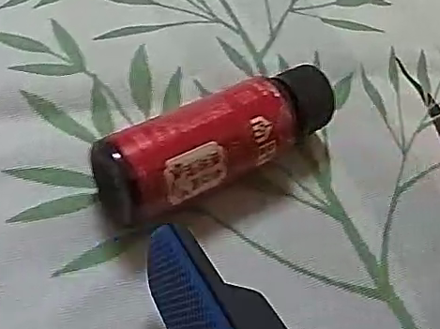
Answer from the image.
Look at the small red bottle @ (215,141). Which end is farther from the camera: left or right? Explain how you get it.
Ends: left (97,195); right (329,82)
Axis, right to left (right, down, forward): x=-0.79, y=0.38, z=-0.49
Result: right

